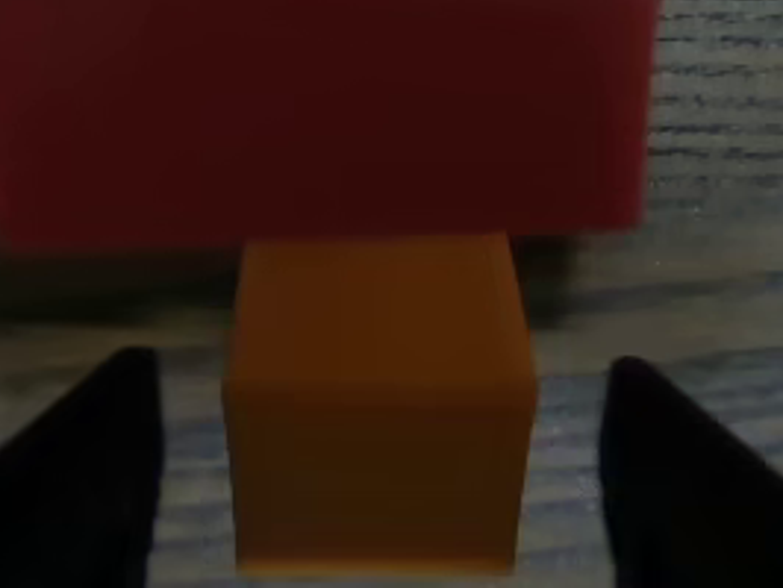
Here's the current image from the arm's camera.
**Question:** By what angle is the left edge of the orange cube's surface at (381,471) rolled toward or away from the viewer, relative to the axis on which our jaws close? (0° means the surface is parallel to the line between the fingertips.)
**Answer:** 3° toward the viewer

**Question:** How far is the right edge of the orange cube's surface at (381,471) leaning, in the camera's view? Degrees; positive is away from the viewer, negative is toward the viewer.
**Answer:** 0

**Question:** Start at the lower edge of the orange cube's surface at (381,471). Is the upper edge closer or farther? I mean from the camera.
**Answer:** closer

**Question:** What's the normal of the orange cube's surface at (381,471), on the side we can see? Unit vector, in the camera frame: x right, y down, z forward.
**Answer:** x=0.01, y=0.59, z=-0.80

